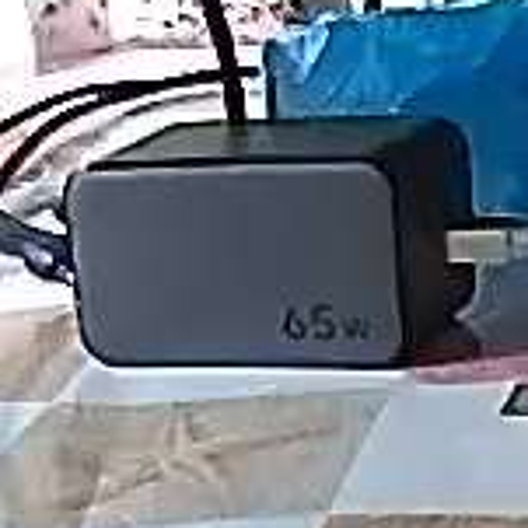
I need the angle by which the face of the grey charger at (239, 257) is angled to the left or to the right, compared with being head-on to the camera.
Left by 24 degrees.

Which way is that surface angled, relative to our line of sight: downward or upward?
Down.

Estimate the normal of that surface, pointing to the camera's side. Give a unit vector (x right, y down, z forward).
[-0.39, 0.22, -0.89]

